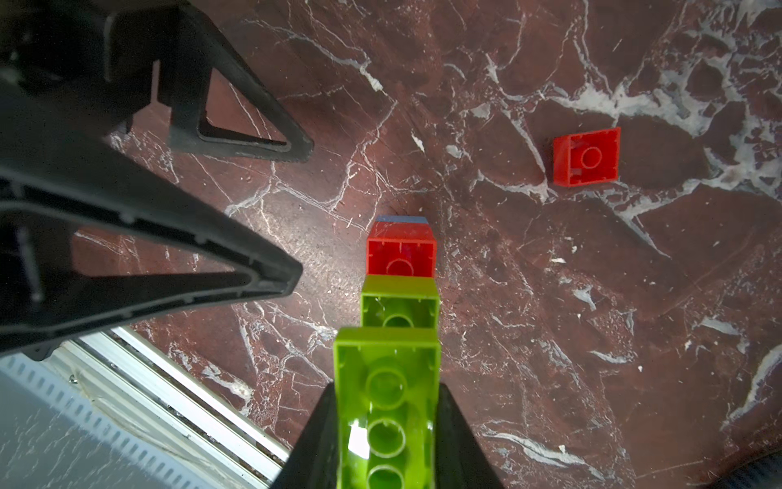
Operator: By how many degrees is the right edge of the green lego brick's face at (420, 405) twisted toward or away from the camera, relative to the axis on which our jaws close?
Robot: 2° toward
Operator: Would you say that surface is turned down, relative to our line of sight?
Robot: yes
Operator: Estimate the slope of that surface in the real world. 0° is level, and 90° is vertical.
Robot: 7°
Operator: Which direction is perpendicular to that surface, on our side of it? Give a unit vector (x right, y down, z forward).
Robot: [-0.02, 0.15, -0.99]
